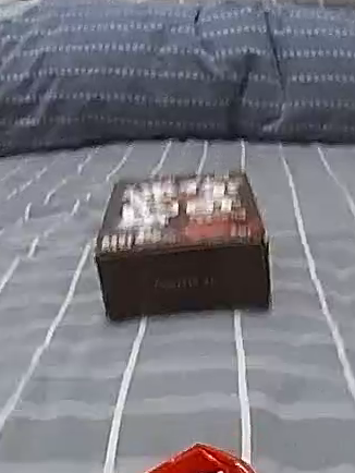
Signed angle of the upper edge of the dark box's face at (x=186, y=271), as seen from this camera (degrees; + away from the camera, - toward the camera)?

-21

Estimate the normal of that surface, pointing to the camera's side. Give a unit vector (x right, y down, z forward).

x=0.00, y=0.31, z=-0.95

